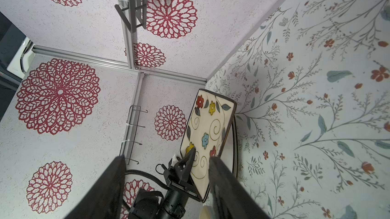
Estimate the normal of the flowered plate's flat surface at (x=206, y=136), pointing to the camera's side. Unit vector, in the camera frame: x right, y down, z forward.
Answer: [-0.89, -0.25, -0.39]
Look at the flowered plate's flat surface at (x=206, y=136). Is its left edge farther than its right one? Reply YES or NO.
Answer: YES
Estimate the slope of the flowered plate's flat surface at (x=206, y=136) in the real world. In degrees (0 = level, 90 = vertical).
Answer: 10 deg
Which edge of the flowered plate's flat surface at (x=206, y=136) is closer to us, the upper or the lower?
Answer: Lower
